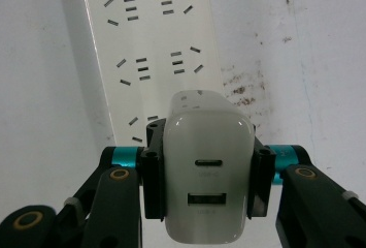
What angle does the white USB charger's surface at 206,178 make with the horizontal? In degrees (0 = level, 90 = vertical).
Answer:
9°.
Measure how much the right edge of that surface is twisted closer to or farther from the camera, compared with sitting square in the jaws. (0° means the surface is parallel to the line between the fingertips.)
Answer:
0°.
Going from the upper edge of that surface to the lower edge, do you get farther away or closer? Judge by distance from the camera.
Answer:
Farther away.
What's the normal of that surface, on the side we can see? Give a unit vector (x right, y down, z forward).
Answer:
[0.03, 0.24, -0.97]
